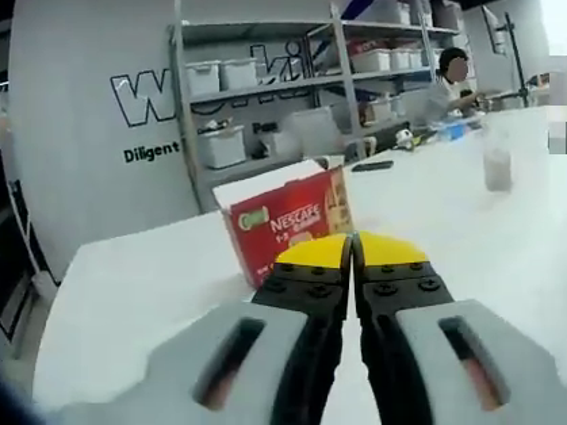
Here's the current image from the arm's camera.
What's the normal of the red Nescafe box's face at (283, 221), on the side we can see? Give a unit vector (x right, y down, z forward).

x=0.51, y=0.20, z=-0.83

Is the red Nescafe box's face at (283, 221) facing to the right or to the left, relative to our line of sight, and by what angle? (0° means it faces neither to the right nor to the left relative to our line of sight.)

Right by 32°

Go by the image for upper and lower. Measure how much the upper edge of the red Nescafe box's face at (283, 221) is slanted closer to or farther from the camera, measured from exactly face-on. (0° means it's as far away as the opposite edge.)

Closer by 15°

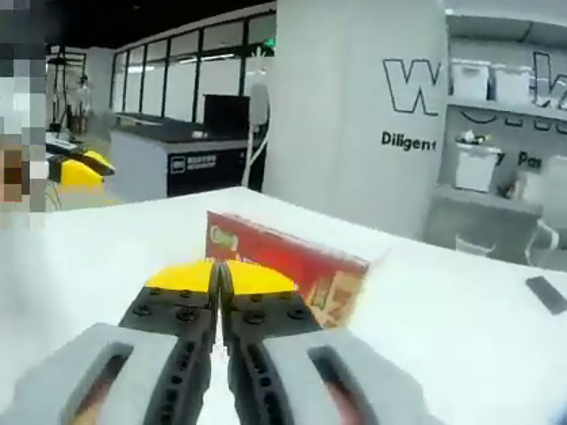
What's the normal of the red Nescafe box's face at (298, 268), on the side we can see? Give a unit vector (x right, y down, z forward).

x=-0.51, y=0.22, z=-0.83

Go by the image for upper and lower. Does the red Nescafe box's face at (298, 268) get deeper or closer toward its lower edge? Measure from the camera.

Deeper

